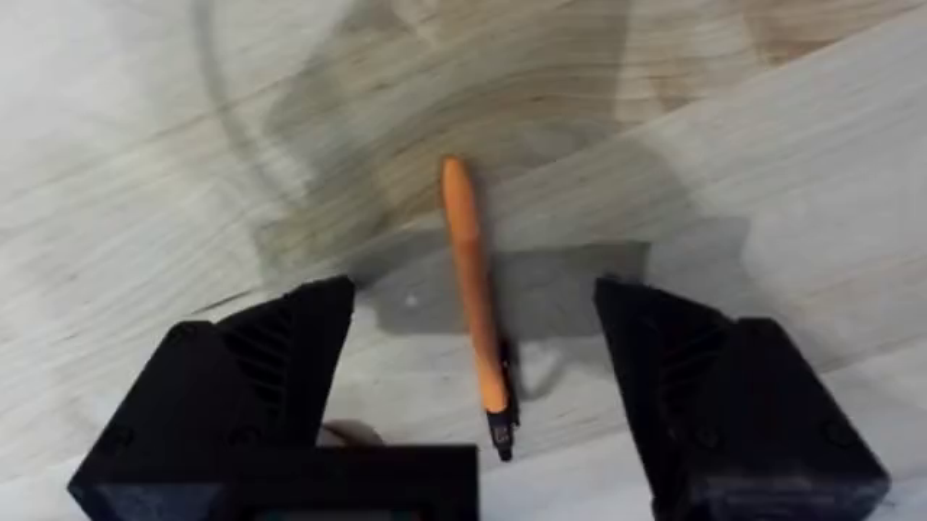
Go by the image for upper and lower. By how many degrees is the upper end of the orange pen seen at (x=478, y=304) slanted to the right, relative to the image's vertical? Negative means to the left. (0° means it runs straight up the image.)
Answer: -10
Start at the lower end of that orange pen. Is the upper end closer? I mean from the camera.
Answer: yes
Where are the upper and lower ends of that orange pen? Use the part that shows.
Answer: (x=451, y=156) and (x=507, y=460)
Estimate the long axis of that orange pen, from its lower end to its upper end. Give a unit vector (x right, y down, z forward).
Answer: (-0.17, -0.87, -0.46)
